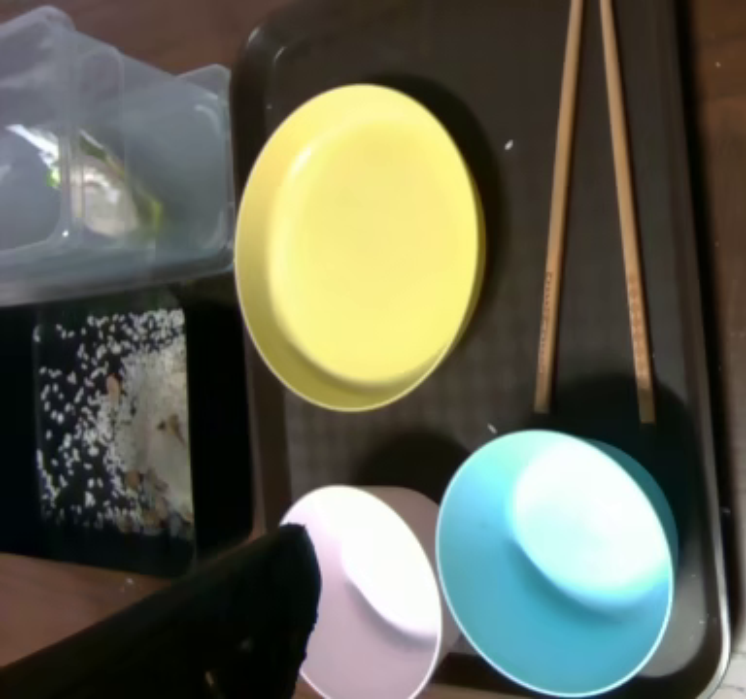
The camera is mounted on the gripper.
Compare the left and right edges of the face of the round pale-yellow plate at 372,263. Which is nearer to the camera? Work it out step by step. Normal (right, down, forward): [-0.69, 0.04, -0.72]
Result: right
